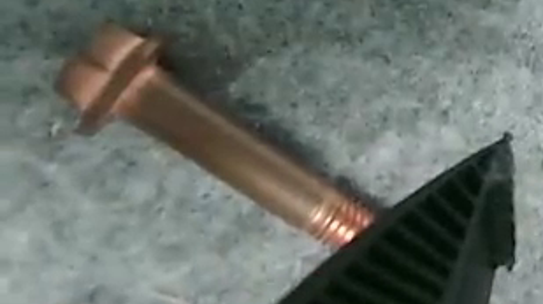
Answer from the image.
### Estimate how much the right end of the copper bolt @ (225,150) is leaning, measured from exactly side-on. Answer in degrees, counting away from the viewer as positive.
0

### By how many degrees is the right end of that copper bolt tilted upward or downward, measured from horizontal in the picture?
down by 32°

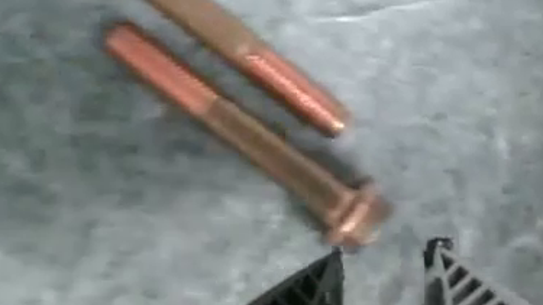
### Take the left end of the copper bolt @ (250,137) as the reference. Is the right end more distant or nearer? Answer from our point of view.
nearer

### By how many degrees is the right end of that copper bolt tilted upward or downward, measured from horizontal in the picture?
down by 38°

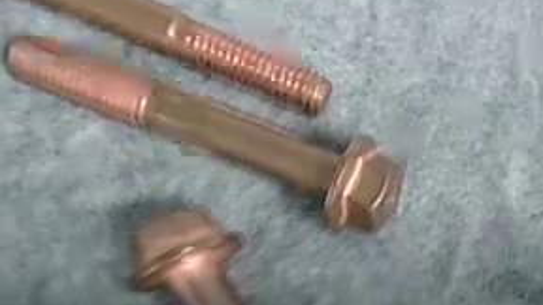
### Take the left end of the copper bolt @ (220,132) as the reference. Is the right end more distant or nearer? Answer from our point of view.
nearer

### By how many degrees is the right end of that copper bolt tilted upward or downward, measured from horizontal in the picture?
down by 21°

